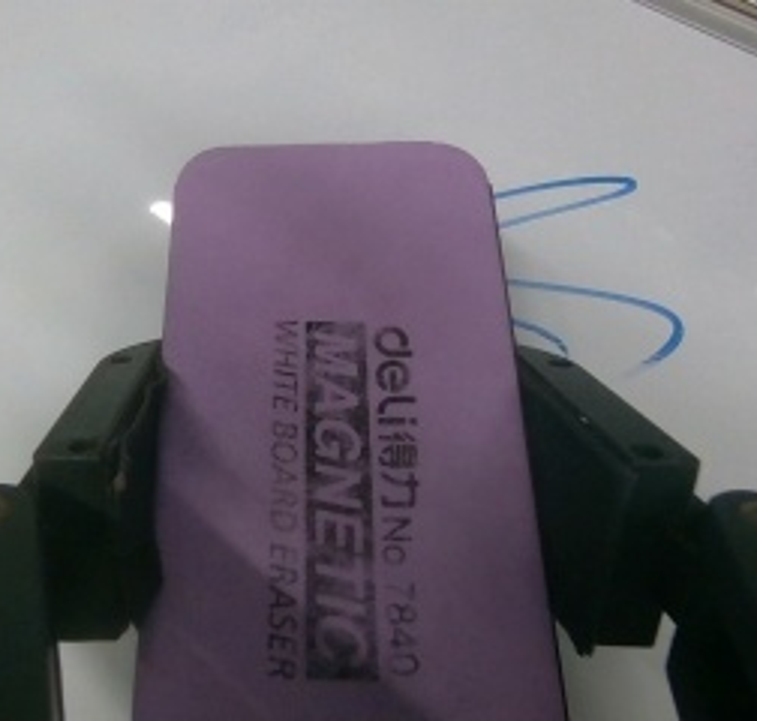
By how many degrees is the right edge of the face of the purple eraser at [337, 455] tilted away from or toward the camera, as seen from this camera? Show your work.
Normal (right, down, forward): [0.11, -0.29, -0.95]
Result: Away by 3 degrees
